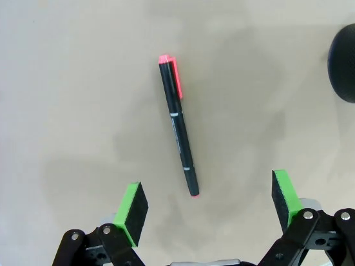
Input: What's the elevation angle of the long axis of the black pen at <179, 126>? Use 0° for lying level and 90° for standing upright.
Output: 0 degrees
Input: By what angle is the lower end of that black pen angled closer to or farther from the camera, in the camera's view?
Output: 21 degrees farther
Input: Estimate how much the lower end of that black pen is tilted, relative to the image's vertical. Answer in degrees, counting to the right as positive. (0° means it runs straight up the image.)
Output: 11
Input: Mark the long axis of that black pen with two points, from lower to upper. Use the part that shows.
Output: <194, 197> and <165, 54>
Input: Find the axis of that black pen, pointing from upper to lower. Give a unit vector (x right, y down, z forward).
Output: (0.19, 0.91, 0.36)
